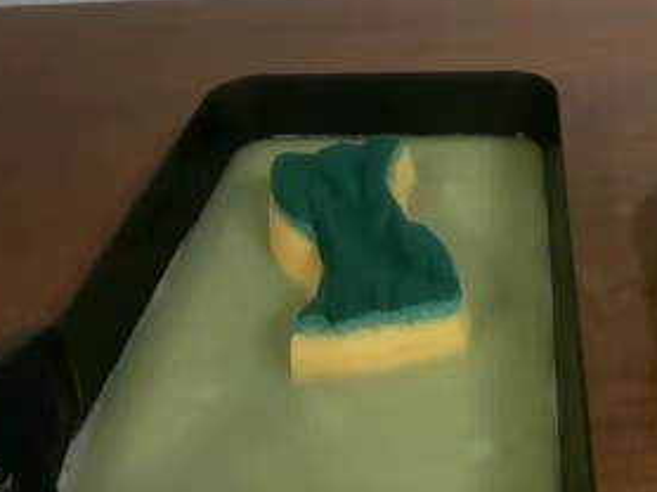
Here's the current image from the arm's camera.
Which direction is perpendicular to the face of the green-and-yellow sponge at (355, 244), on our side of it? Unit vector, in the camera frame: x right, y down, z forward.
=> (-0.15, -0.72, -0.67)
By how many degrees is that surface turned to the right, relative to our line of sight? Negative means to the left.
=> -11
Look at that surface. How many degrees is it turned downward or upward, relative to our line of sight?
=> 47° up.
